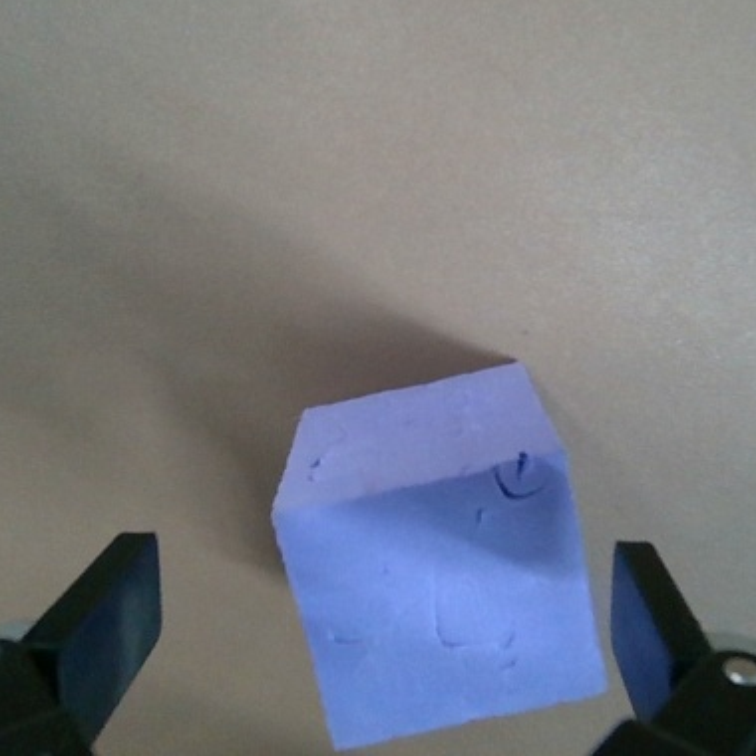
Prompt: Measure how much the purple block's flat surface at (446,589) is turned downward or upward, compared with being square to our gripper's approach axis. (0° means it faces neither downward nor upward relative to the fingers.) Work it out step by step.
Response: Normal (right, down, forward): x=-0.02, y=0.31, z=-0.95
Fingers: x=0.08, y=-0.20, z=0.98
Result: 6° down

